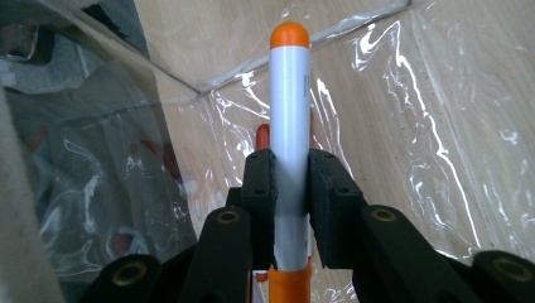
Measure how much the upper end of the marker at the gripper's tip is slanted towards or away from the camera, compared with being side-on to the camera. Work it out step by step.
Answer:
Ends: upper [289, 23]; lower [292, 301]
Axis, lower to upper (right, down, forward): (-0.01, -1.00, 0.00)
Result: towards by 2 degrees
